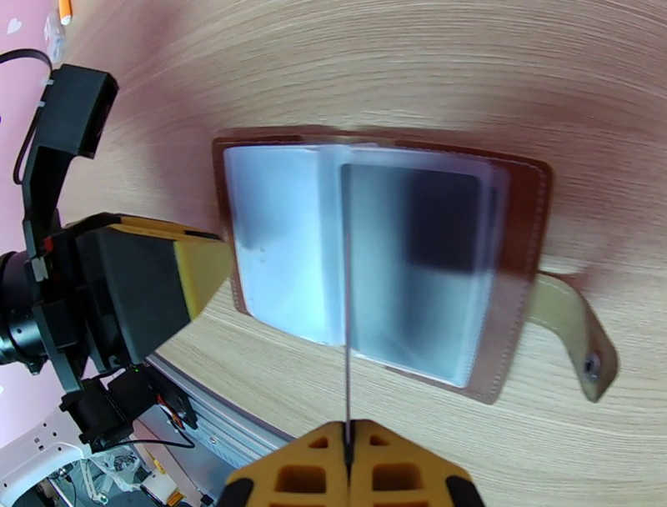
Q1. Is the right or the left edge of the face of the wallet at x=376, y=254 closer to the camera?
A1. the right edge

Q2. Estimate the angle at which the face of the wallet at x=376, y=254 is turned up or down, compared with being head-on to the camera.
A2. down by 22°

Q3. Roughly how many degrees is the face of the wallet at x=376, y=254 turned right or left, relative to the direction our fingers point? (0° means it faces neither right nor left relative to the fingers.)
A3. left by 31°

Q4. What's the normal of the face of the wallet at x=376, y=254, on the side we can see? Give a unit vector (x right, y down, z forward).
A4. (-0.53, 0.34, -0.77)

